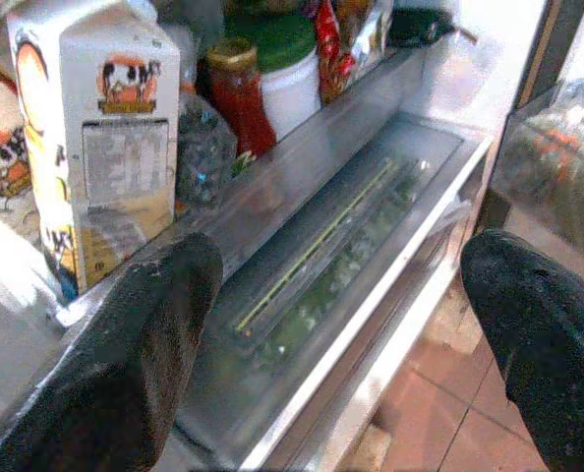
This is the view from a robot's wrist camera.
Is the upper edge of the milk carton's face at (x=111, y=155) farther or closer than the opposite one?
Closer
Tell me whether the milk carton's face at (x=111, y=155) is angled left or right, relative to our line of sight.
Right
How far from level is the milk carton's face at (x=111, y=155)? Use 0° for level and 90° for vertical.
83°
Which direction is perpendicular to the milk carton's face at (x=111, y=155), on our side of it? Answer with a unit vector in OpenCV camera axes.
(0.70, 0.45, -0.55)
